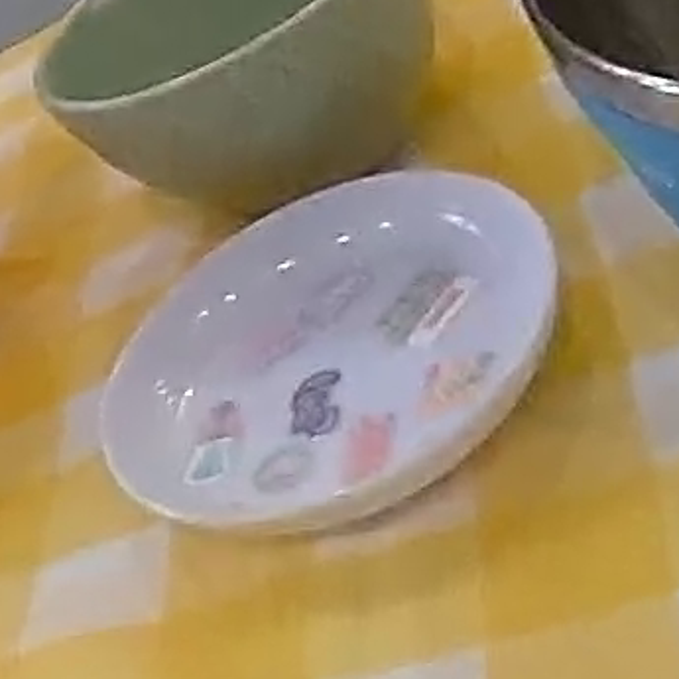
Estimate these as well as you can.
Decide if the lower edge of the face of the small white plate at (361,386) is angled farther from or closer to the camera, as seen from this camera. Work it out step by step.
Normal (right, down, forward): (-0.43, -0.71, -0.56)
Result: closer

